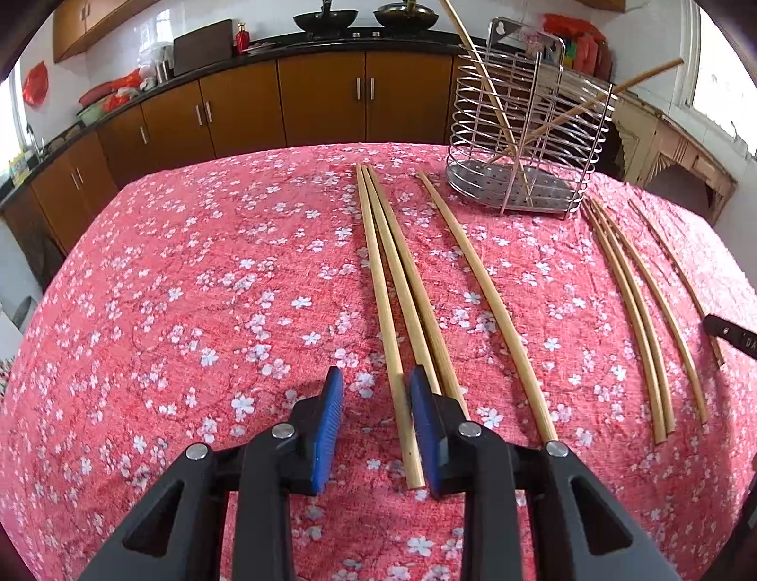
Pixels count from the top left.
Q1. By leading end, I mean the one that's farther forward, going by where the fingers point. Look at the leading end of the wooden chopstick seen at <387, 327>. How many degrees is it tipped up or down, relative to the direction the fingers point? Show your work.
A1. Ends: upper <357, 164>; lower <415, 489>
Axis, lower to upper (right, down, forward): [-0.13, -0.75, 0.64]
Fingers: [-0.01, -0.23, 0.97]
Result: Up by 36°.

